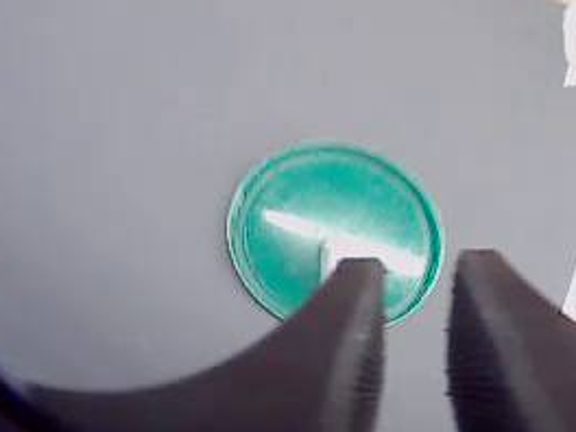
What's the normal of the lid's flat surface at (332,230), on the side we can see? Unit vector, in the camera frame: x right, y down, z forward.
x=0.06, y=-0.12, z=-0.99
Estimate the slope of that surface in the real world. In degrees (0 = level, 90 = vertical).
1°
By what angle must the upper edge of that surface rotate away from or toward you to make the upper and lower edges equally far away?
Turn it toward me by 6°
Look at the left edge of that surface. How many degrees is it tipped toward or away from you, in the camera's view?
Toward me by 8°
